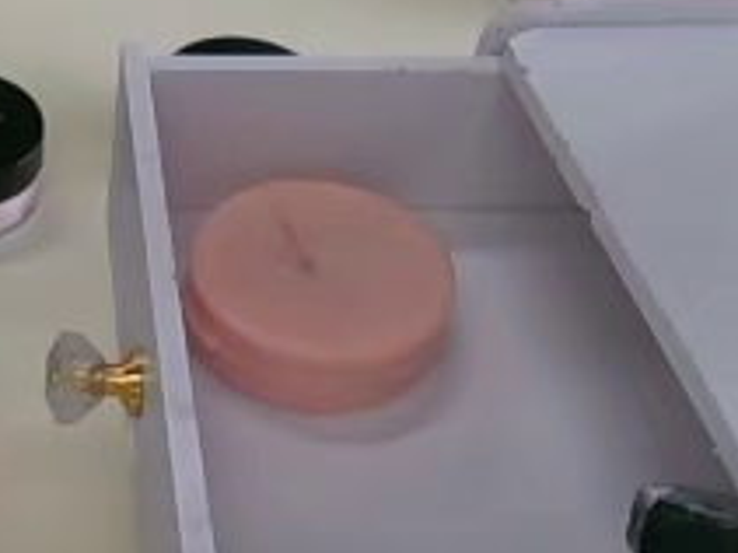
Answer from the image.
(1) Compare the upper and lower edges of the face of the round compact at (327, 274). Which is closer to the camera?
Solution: The lower edge.
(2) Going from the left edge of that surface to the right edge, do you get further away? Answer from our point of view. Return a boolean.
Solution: True
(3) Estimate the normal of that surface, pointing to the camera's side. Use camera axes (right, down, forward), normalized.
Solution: [0.23, -0.70, -0.68]
